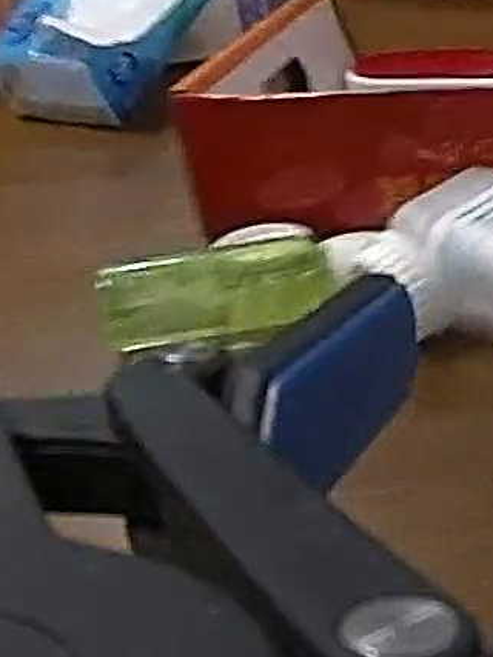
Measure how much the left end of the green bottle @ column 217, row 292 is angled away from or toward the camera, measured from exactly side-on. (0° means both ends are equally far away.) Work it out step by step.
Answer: Ends: left column 99, row 317; right column 336, row 265
Axis, right to left (right, down, forward): [-0.97, 0.24, 0.02]
Result: away by 2 deg
